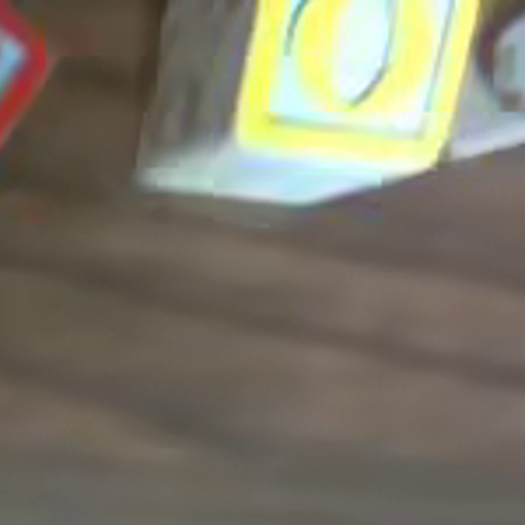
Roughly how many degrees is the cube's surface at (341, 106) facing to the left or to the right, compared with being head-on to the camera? right by 32 degrees
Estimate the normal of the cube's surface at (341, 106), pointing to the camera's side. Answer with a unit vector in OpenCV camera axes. x=0.49, y=-0.04, z=-0.87
